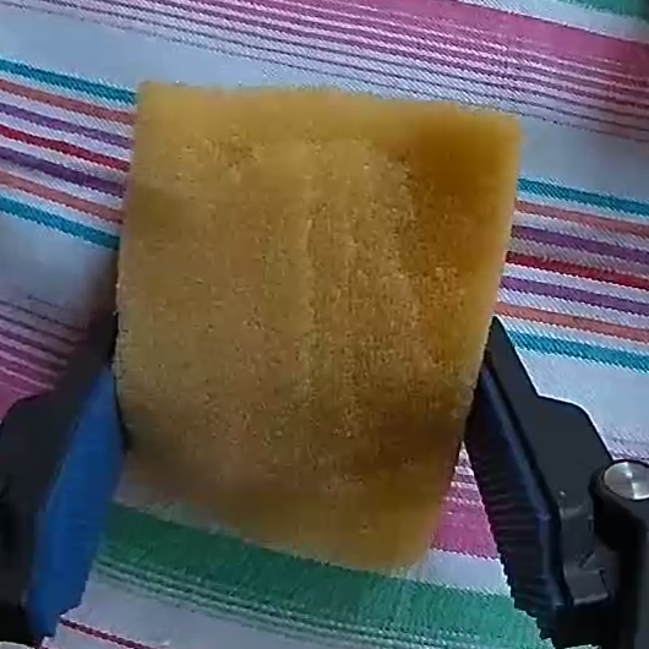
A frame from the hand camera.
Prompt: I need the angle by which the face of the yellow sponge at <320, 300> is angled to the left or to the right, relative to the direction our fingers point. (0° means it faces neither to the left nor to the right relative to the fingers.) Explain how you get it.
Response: Normal (right, down, forward): x=-0.05, y=0.12, z=-0.99
Fingers: x=-0.04, y=-0.49, z=0.87
Result: Left by 6°.

